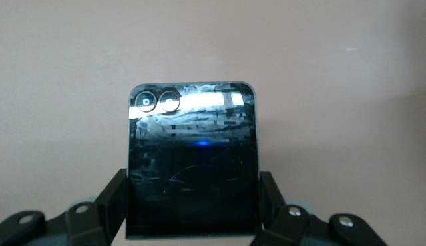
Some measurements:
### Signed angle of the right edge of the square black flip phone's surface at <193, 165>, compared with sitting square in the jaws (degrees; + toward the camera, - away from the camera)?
-1

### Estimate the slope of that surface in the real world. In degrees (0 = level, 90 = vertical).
7°.

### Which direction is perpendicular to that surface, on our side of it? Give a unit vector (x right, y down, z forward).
(0.01, -0.09, -1.00)

